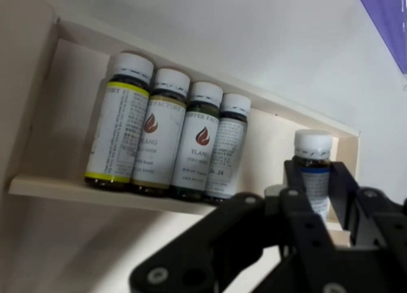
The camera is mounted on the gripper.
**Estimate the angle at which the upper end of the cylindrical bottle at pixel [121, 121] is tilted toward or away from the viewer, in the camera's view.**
15 degrees away from the viewer

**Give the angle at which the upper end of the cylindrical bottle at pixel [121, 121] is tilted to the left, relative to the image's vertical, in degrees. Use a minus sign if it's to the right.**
-13

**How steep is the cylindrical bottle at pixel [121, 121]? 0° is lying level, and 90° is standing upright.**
5 degrees

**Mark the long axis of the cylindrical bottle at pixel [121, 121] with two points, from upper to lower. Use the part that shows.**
[137, 55] and [105, 189]

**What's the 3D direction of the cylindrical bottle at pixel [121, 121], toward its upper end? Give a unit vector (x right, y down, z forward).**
x=0.16, y=-0.96, z=0.22

